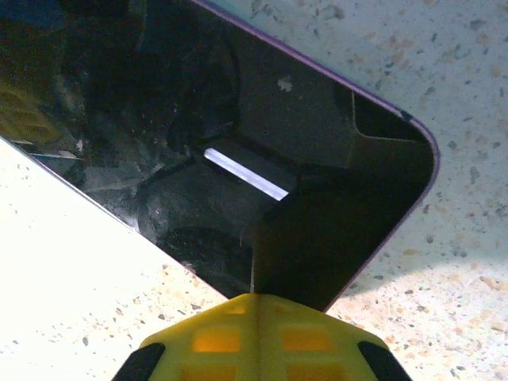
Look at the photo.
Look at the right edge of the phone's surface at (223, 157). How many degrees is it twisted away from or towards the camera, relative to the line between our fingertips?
15 deg towards the camera.
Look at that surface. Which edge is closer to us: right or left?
The right edge.
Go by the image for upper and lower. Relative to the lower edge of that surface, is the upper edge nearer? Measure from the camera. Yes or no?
Yes.
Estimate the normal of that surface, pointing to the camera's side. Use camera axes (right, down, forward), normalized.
(-0.27, 0.24, -0.93)
